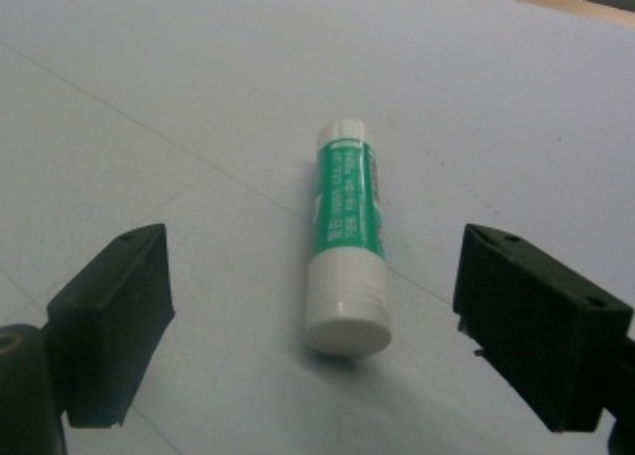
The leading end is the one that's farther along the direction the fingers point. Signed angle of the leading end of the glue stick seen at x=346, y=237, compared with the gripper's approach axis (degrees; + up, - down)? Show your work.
Ends: upper x=344, y=120; lower x=347, y=355
Axis, lower to upper (right, down, forward): x=0.03, y=-0.78, z=0.62
Fingers: x=-0.10, y=-0.29, z=0.95
Result: 35
